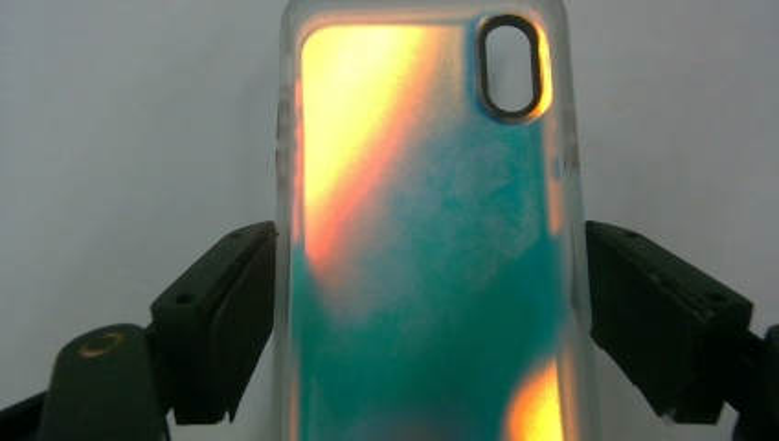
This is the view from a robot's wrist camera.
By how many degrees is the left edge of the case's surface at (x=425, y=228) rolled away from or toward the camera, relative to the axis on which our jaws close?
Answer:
1° away from the camera
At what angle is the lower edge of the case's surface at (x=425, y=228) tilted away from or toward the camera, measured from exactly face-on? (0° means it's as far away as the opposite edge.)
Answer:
6° toward the camera
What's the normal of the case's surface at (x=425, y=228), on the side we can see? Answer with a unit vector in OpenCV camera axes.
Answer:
x=-0.03, y=-0.12, z=-0.99
